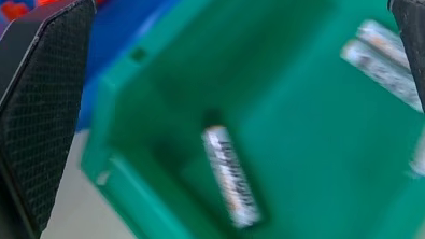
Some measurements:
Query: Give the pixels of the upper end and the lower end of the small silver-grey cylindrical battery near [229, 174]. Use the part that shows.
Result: [210, 126] and [249, 227]
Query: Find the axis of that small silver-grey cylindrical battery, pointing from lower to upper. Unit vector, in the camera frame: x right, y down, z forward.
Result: [-0.35, -0.87, 0.35]
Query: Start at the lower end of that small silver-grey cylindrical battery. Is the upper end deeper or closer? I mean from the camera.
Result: Deeper
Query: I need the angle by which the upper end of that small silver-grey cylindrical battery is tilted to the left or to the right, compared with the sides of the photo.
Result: Left by 21°
